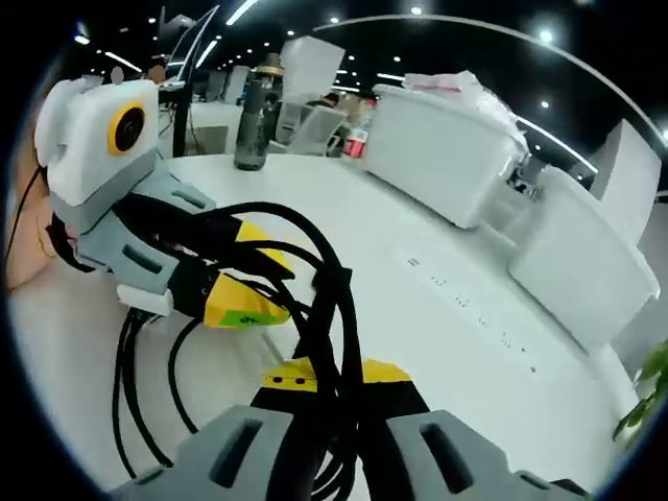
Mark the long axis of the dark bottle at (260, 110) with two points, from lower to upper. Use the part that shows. (249, 170) and (276, 53)
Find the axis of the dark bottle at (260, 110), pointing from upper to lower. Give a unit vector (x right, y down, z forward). (-0.24, 0.81, 0.53)
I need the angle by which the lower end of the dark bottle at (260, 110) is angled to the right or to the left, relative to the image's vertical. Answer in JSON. {"direction": "left", "degrees": 13}
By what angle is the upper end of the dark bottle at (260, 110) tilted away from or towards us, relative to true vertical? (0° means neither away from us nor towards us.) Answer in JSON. {"direction": "away", "degrees": 2}
